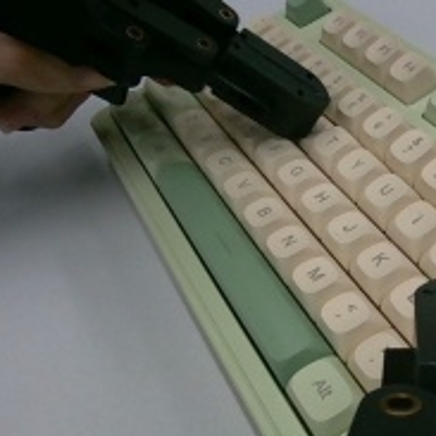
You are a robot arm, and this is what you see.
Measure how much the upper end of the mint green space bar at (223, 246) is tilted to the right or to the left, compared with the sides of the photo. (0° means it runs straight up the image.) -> 34° left.
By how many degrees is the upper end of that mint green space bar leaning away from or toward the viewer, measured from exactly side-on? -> 52° away.
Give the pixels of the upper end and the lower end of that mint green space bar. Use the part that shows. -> (128, 103) and (307, 370)
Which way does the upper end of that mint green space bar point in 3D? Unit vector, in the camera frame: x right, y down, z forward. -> (-0.35, -0.54, 0.77)
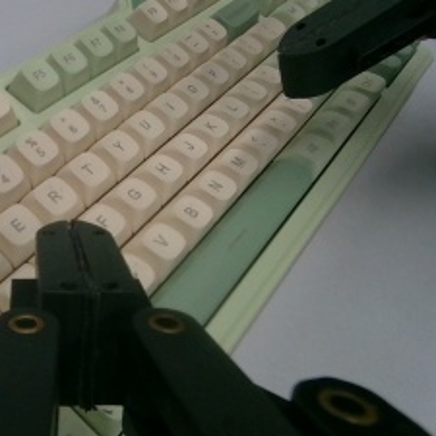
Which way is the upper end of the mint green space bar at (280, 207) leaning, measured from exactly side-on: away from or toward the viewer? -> Away.
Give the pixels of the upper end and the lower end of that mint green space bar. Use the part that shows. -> (422, 53) and (176, 323)
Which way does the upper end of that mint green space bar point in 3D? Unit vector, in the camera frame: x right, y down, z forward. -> (0.47, -0.51, 0.72)
